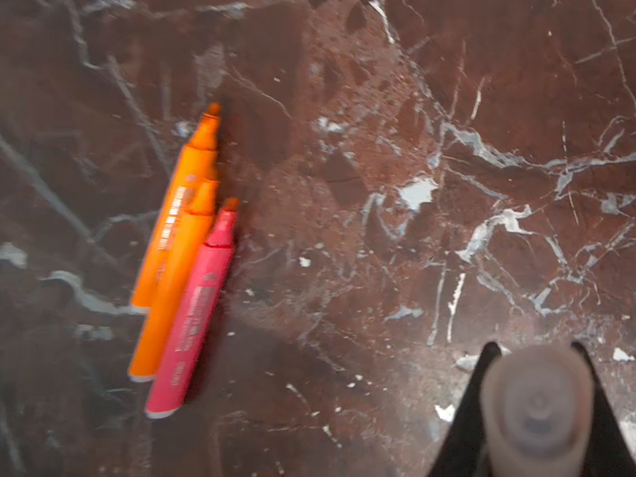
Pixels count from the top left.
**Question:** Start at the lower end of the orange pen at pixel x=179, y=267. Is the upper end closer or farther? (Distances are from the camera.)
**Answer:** Closer.

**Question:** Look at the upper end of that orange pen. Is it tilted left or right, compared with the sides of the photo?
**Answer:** Right.

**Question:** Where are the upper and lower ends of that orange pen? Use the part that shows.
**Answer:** x=213, y=172 and x=137, y=381

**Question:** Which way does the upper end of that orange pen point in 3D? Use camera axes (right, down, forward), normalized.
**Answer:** [0.27, -0.90, -0.35]

